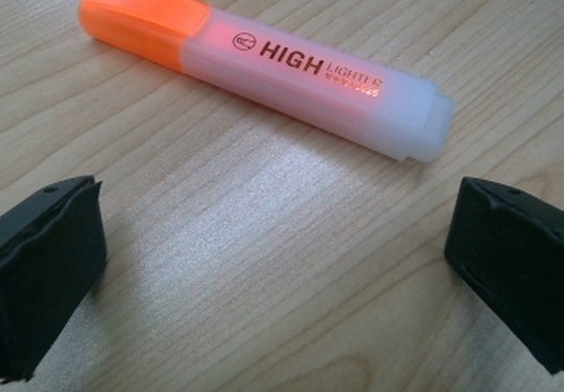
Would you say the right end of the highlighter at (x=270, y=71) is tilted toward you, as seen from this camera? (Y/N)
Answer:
Y
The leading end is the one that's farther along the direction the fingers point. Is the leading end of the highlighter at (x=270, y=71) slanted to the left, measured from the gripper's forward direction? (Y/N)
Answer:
Y
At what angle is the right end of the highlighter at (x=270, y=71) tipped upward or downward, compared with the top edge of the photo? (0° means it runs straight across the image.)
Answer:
down by 19 degrees
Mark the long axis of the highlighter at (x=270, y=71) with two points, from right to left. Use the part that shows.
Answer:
(x=449, y=133) and (x=79, y=7)
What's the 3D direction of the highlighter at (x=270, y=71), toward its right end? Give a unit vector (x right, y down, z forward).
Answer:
[0.92, 0.37, -0.09]
